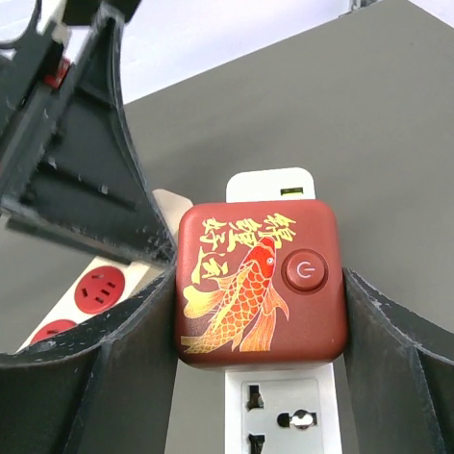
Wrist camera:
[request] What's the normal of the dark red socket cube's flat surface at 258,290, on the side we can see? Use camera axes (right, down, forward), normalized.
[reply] x=-0.10, y=-0.35, z=-0.93
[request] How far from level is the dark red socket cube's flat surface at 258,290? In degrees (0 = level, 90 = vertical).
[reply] 15 degrees
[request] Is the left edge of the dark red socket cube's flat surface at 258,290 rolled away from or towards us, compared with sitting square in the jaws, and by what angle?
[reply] 0 degrees
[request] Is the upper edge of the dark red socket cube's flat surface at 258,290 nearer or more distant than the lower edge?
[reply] more distant
